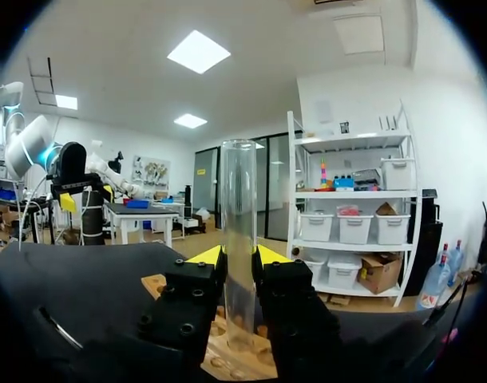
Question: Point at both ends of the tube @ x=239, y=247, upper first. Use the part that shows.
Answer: x=238, y=140 and x=242, y=350

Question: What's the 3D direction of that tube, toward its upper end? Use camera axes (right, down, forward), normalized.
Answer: [-0.01, -1.00, 0.04]

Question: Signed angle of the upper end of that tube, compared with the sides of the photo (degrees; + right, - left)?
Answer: -1

